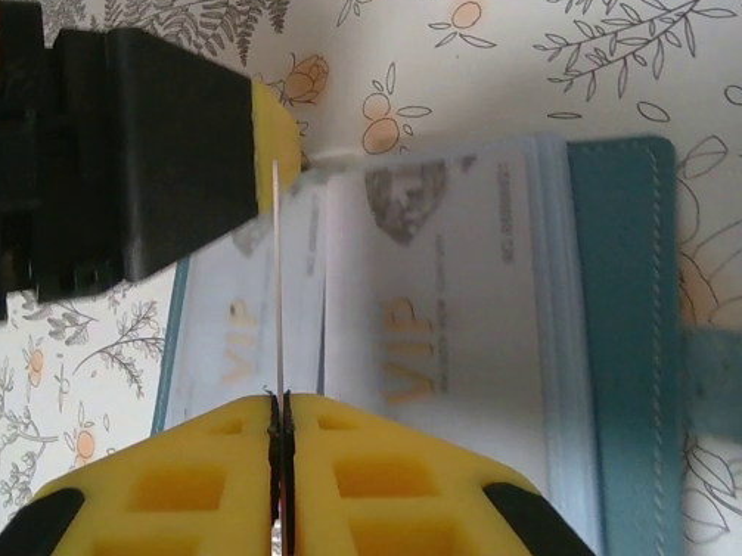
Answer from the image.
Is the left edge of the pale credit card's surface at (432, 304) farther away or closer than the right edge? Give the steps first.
Normal (right, down, forward): (-0.50, -0.13, -0.86)
Result: farther away

